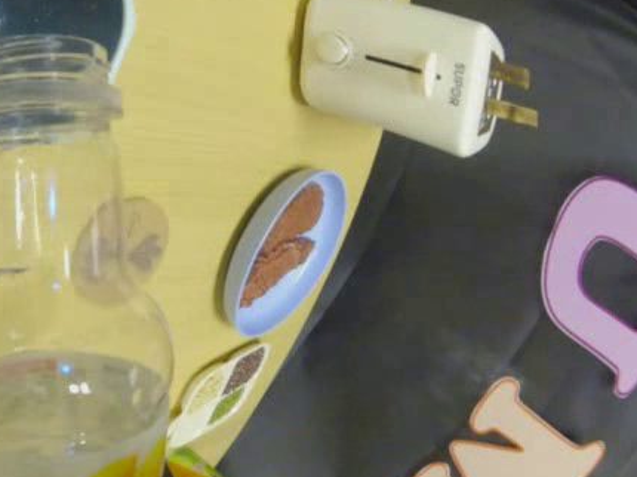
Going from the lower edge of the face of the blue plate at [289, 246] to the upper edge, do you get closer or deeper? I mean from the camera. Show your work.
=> Normal (right, down, forward): (0.84, 0.41, -0.36)
Result: closer
